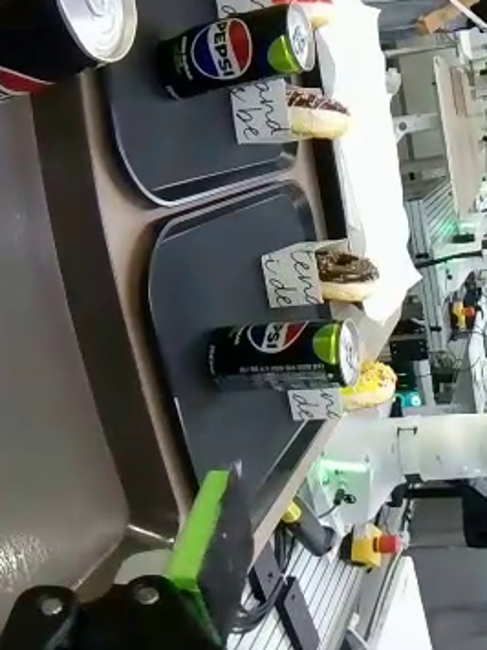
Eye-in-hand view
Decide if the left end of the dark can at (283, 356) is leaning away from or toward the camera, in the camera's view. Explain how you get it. Ends: left (207, 361); right (359, 351)
Axis, right to left (right, down, forward): x=-0.88, y=0.07, z=0.47
Result: away from the camera
